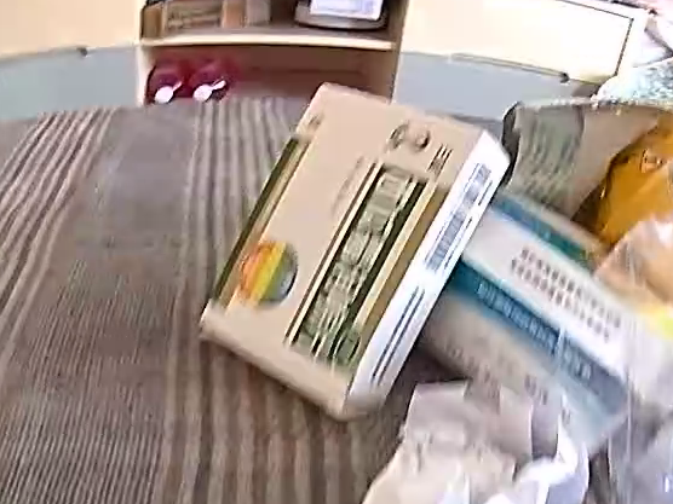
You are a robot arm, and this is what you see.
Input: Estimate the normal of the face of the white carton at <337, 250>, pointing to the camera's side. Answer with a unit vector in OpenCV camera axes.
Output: (-0.49, -0.25, -0.84)
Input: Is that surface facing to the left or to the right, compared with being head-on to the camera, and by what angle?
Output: left by 30°
